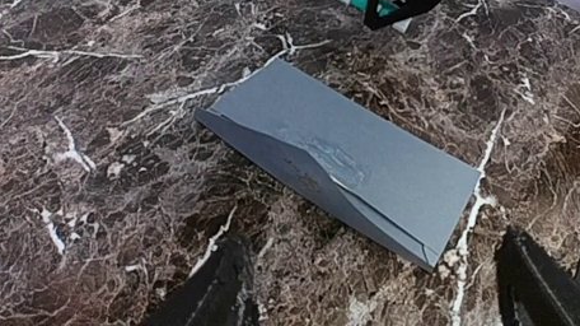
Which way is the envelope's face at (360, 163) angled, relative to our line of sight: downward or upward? up
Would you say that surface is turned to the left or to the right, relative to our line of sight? right
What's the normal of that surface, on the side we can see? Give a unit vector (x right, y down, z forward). [0.10, -0.60, -0.80]
